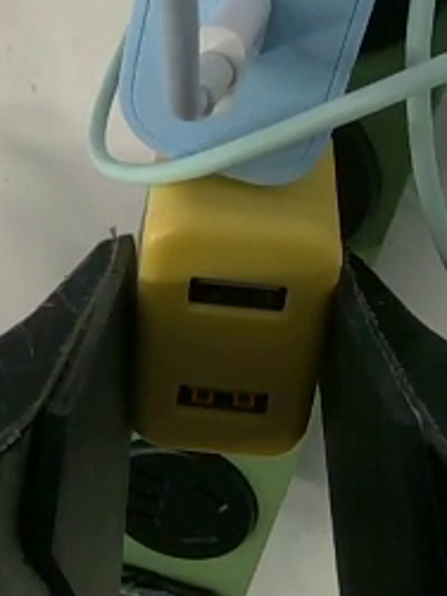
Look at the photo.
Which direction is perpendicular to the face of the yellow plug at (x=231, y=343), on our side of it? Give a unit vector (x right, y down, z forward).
x=-0.05, y=0.59, z=-0.81

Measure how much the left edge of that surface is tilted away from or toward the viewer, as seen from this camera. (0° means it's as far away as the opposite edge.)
3 deg away

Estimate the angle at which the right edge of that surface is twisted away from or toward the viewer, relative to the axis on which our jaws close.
2 deg toward

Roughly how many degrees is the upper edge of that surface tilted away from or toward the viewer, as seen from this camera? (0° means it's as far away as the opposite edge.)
39 deg toward

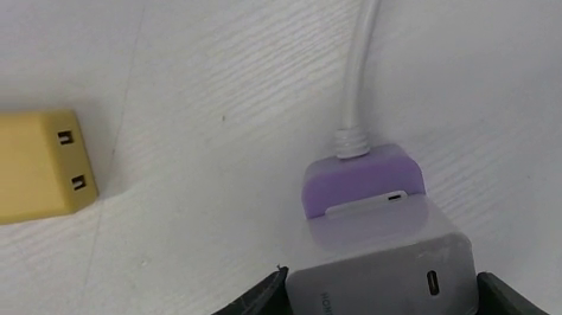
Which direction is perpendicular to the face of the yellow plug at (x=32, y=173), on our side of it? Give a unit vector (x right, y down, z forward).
x=-0.01, y=0.14, z=-0.99

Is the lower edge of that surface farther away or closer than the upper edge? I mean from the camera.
farther away

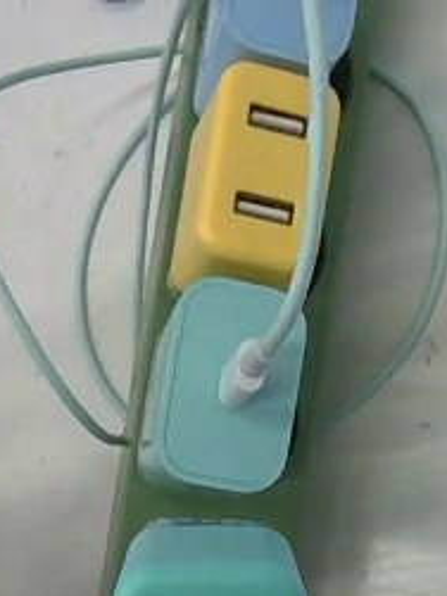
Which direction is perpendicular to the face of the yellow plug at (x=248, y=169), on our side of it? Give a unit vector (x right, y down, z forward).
x=0.16, y=-0.33, z=-0.93

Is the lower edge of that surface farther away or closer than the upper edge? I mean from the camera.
closer

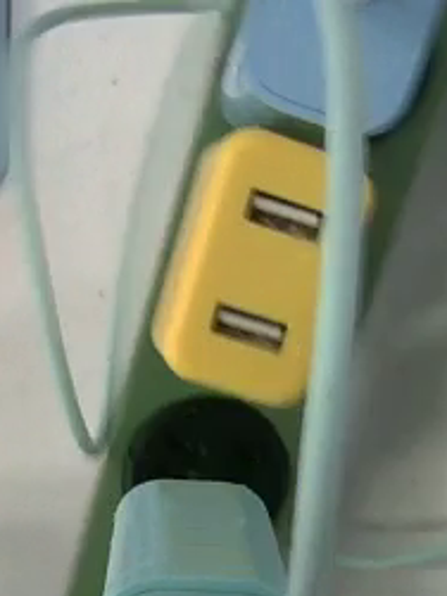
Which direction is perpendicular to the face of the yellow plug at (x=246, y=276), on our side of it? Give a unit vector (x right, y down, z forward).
x=0.03, y=0.04, z=-1.00

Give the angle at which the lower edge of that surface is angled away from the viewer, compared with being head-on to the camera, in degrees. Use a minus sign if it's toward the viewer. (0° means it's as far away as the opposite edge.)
1

